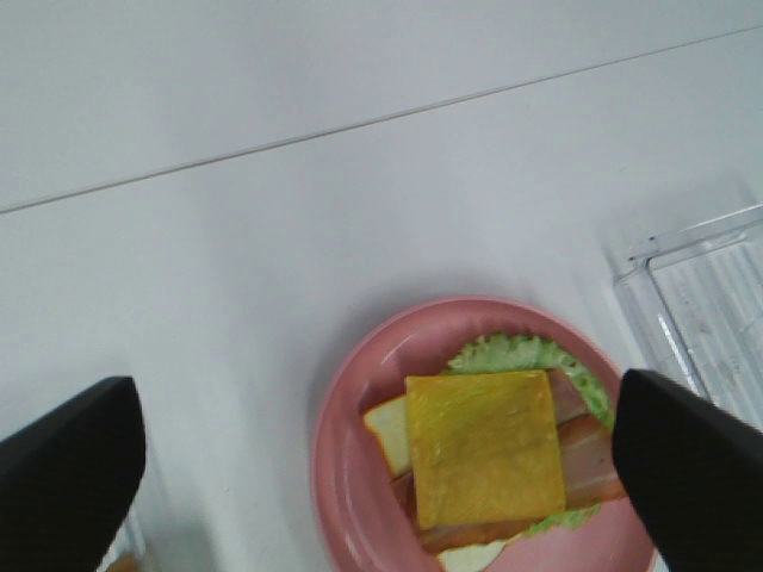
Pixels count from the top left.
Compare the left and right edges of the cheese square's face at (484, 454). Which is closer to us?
the left edge
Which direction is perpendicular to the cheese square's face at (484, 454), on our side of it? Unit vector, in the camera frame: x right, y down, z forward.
[0.18, -0.29, -0.94]
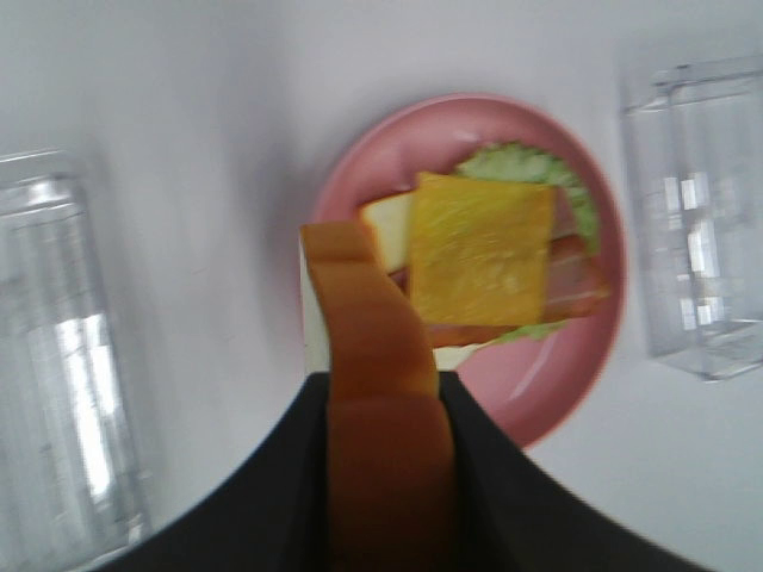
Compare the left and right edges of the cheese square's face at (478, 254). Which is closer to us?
the left edge
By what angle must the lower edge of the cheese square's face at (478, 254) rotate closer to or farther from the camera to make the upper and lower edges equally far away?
turn it 4° farther from the camera
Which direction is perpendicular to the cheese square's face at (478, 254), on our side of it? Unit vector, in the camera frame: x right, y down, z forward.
[0.38, 0.00, -0.93]
